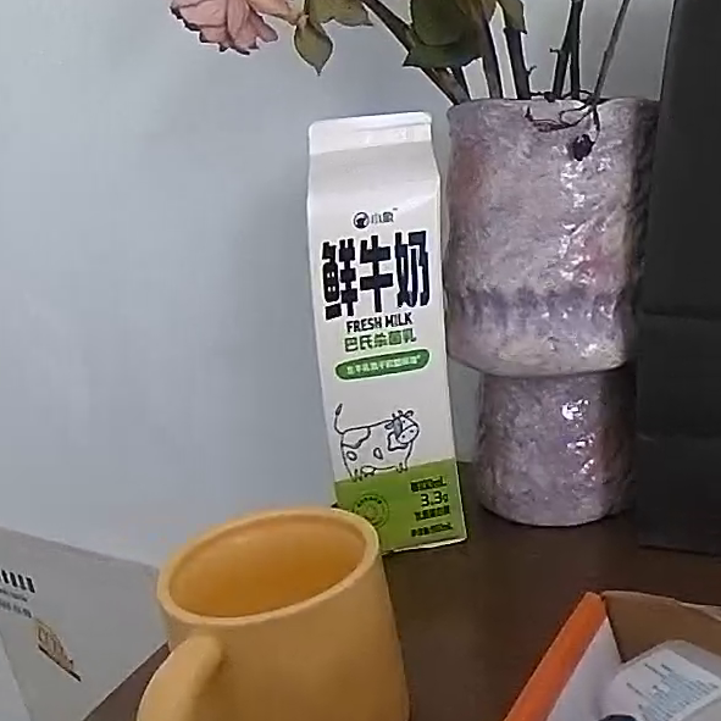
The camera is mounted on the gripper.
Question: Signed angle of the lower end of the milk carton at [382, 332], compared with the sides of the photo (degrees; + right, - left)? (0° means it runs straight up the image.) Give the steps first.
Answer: Ends: lower [409, 550]; upper [376, 113]
Result: 4

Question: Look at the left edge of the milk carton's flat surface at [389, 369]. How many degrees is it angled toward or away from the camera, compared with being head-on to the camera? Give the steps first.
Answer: Normal (right, down, forward): (0.06, 0.21, -0.98)
Result: 6° toward

